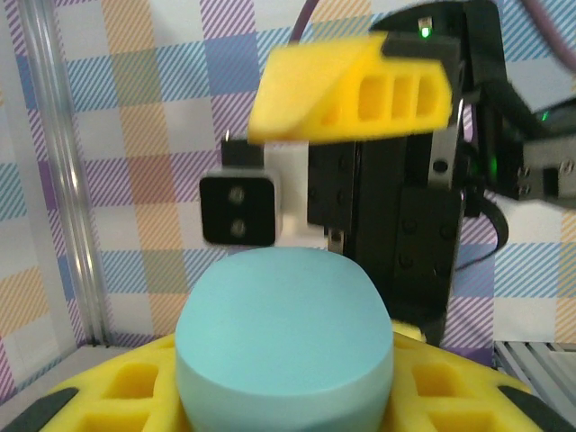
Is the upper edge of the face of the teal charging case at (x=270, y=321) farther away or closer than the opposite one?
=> Farther away
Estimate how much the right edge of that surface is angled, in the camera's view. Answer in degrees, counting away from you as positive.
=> -4
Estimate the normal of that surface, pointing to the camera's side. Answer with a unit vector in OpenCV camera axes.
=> x=-0.02, y=-0.93, z=-0.36
